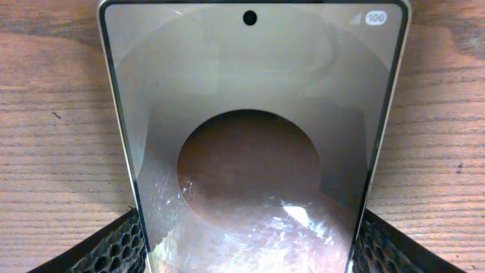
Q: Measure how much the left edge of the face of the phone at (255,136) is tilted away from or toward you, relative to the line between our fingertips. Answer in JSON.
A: {"direction": "none", "degrees": 0}
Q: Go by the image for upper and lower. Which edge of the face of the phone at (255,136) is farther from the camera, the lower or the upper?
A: Lower.
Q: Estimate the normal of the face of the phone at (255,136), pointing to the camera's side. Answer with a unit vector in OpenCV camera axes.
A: [-0.02, 0.39, -0.92]
